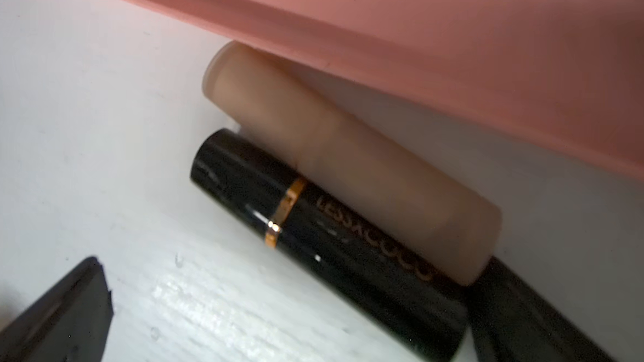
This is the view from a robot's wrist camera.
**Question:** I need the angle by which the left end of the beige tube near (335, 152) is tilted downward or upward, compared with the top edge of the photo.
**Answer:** 35 degrees upward.

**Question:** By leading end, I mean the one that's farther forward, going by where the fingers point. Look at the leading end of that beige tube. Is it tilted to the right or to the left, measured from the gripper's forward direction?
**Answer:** To the left.

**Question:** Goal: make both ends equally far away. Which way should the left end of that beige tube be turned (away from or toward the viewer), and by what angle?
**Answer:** Turn it 5 degrees toward the viewer.

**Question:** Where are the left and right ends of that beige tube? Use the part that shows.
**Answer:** (209, 64) and (489, 259)

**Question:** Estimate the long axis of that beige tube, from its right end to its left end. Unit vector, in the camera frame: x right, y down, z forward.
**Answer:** (-0.84, -0.54, 0.07)

